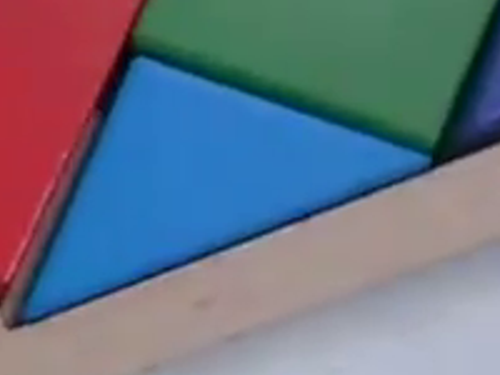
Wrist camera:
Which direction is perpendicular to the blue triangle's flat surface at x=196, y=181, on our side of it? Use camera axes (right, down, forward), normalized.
[0.28, -0.19, -0.94]
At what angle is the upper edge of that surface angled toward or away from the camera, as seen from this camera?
12 degrees away from the camera
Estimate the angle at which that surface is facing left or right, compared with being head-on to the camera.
15 degrees right
